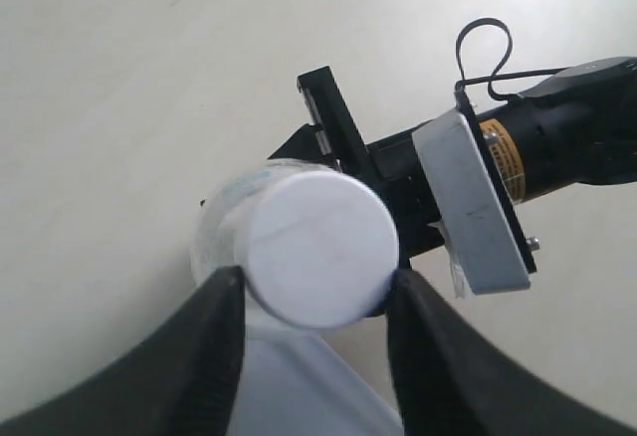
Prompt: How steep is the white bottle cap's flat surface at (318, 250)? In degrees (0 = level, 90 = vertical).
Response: 14 deg

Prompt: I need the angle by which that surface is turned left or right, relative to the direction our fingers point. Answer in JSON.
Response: {"direction": "right", "degrees": 12}

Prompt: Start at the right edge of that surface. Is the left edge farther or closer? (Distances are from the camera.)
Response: closer

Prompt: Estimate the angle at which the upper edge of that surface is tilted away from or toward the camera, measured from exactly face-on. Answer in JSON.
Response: {"direction": "toward", "degrees": 8}

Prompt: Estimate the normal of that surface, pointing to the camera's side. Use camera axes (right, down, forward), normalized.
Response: x=0.19, y=0.06, z=-0.98

